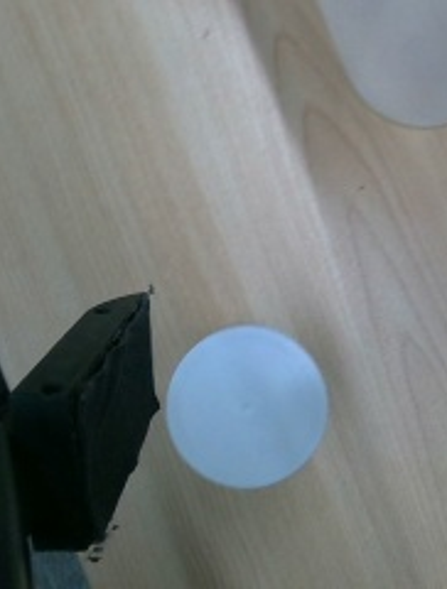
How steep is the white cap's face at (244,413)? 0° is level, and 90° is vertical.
3°
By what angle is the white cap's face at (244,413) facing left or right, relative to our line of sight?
3° left
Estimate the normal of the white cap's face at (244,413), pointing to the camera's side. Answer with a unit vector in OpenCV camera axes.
[-0.09, -0.07, -0.99]
